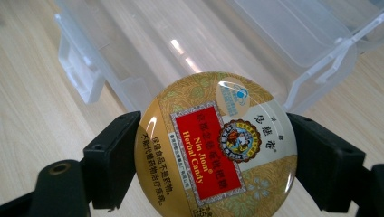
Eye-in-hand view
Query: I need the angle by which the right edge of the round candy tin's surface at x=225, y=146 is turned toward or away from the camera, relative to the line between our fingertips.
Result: toward by 2°
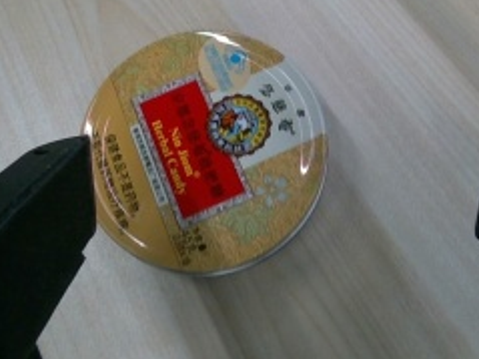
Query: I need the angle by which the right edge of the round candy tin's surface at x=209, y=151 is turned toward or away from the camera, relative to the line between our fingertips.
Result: toward by 4°
